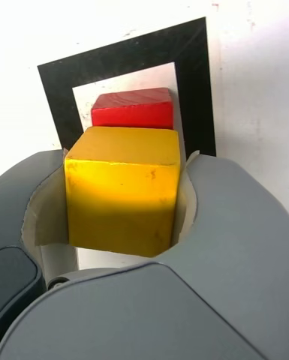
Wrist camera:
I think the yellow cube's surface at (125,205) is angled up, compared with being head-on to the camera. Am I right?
no
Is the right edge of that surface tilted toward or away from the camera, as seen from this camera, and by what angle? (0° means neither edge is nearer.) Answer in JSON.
{"direction": "toward", "degrees": 6}
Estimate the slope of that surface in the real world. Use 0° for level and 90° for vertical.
9 degrees
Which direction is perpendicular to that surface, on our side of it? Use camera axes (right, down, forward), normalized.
(-0.03, 0.32, -0.95)
